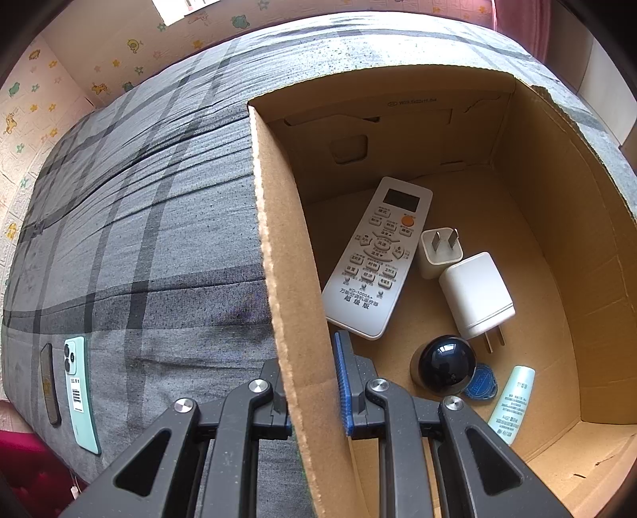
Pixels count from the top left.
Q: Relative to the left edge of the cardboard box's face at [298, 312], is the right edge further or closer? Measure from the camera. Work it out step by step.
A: Normal (right, down, forward): (0.90, -0.36, -0.26)
Result: further
